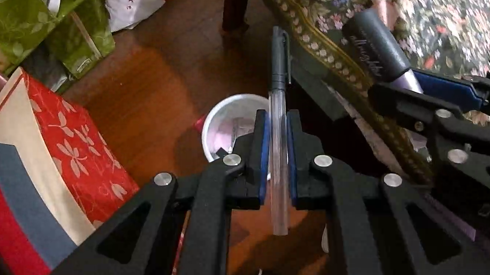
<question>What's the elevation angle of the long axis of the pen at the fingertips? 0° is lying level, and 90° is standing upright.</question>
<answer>0°</answer>
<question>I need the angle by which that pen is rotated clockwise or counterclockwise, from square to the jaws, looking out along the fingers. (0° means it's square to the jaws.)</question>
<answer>Counterclockwise by 1°</answer>
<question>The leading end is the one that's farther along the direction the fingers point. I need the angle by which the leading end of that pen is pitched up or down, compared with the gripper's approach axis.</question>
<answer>Up by 48°</answer>
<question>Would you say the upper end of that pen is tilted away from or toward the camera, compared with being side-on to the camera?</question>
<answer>Away from the camera</answer>
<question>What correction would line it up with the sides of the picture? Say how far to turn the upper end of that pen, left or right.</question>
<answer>Turn it right by 1°</answer>
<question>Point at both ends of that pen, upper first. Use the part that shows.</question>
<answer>(277,26) and (279,235)</answer>
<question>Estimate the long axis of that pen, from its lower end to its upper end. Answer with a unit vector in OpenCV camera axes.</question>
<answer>(0.04, -0.99, 0.13)</answer>
